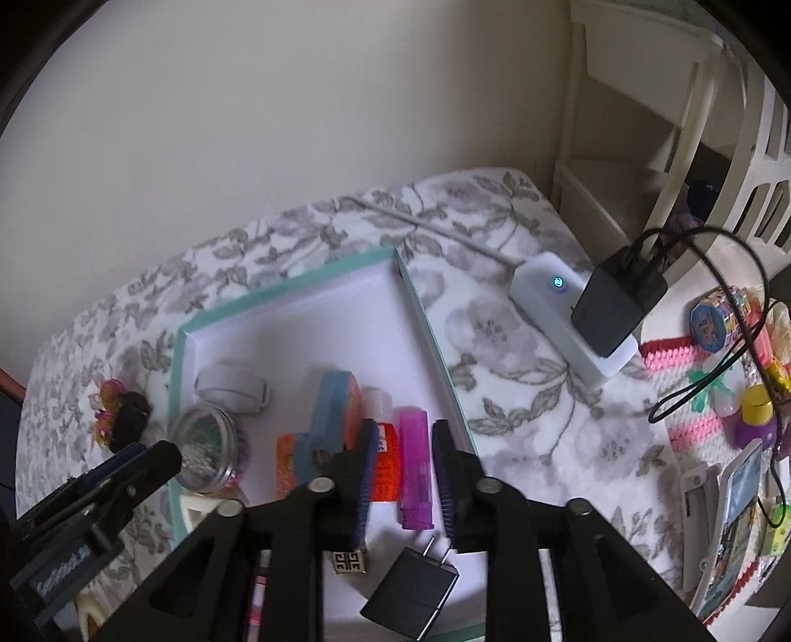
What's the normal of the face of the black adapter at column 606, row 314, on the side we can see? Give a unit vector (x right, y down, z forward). [-0.84, 0.53, -0.12]
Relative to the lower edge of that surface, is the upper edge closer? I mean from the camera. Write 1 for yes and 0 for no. 1
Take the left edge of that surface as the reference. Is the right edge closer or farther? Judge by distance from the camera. closer
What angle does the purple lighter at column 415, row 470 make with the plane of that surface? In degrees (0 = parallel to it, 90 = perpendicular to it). 29°
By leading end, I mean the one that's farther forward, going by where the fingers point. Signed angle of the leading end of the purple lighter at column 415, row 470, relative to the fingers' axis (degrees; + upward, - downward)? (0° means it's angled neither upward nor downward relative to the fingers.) 42
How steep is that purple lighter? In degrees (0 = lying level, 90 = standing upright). 5°
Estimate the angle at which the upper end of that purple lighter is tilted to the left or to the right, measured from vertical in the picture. to the left by 1°
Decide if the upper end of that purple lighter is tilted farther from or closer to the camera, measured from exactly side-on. farther from the camera
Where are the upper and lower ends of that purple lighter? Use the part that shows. column 414, row 409 and column 416, row 530
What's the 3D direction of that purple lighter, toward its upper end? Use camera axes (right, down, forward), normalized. [0.00, -0.78, 0.62]
